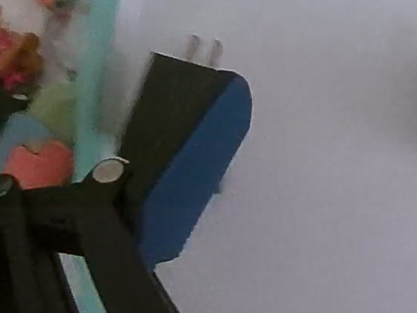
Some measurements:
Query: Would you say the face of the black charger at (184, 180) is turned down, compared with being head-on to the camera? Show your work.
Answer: Normal (right, down, forward): x=0.83, y=0.11, z=-0.55
Result: yes
